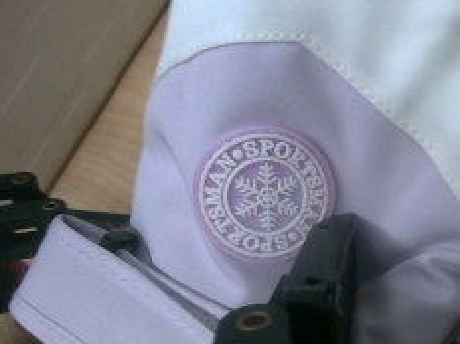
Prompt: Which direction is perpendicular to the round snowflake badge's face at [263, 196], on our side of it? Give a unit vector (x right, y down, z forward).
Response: [-0.42, 0.05, -0.91]

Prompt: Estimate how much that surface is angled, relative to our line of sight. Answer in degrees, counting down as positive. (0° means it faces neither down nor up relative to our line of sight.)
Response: 6

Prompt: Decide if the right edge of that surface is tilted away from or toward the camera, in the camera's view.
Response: Toward

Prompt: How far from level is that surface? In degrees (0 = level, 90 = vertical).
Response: 37°

